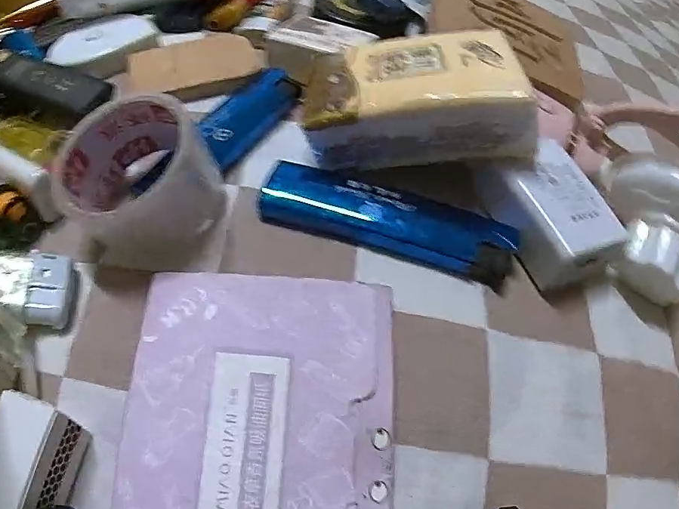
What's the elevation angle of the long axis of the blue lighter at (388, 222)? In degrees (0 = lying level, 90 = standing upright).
0°.
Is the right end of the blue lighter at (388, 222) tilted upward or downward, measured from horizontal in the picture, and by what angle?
Down by 17°.
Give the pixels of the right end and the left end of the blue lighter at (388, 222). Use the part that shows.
(514, 267) and (259, 188)
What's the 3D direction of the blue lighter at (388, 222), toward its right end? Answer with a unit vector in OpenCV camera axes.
(0.96, 0.28, -0.06)
